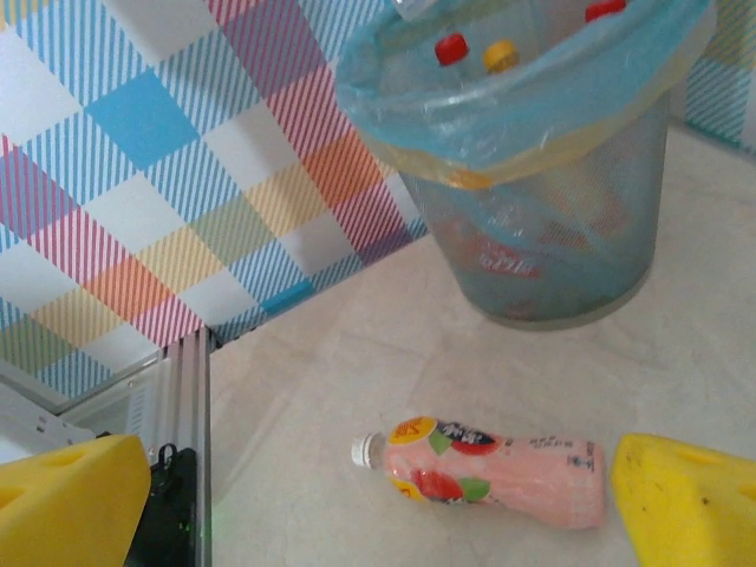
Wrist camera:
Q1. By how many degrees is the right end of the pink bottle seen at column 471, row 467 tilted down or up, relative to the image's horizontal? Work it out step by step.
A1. Ends: right column 604, row 495; left column 353, row 442
Result: 12° down

